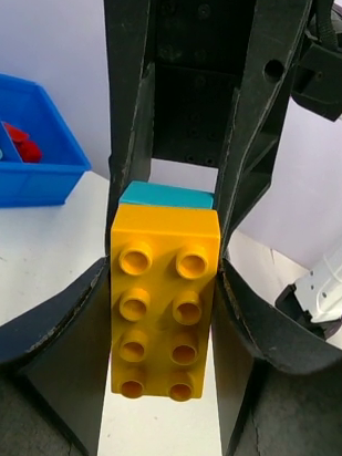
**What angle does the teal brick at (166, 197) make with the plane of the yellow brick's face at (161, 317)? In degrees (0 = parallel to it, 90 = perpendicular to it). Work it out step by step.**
Ends: right (213, 201); left (119, 192)
Axis, left to right (right, down, forward): [0.99, 0.10, 0.02]
Other normal: [-0.01, 0.41, -0.91]
Result: 0 degrees

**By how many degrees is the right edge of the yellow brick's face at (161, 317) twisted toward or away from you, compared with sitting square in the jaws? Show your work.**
Normal (right, down, forward): [-0.01, 0.41, -0.91]
Line between the fingertips: [1.00, 0.01, -0.03]
Result: away by 1 degree

